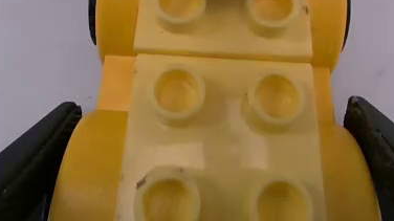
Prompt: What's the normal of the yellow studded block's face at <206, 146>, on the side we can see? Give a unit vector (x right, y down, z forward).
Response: x=-0.06, y=-0.17, z=-0.98

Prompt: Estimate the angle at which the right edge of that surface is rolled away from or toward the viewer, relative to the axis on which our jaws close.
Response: 1 degree toward the viewer

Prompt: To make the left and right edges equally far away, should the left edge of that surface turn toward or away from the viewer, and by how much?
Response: Turn it 2 degrees toward the viewer

